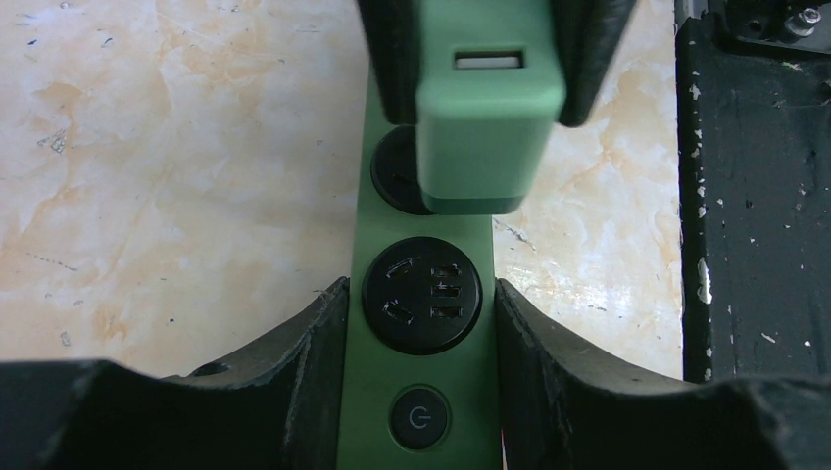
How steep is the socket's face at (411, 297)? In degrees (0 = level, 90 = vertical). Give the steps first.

Normal (right, down, forward): x=-0.01, y=-0.41, z=-0.91
Up: x=0.01, y=-0.37, z=-0.93
Result: 3 degrees

